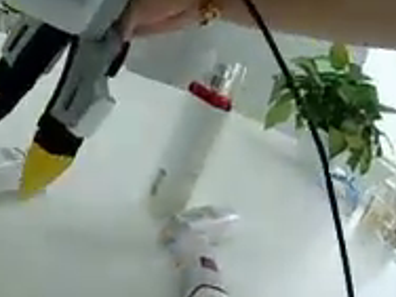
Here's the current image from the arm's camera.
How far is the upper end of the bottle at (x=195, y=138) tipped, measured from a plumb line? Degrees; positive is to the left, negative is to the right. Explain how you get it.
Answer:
Ends: upper (x=227, y=59); lower (x=157, y=216)
Axis, lower to upper (right, down, forward): [0.44, -0.89, -0.13]
Up: [0.44, -0.87, -0.20]
Result: 1
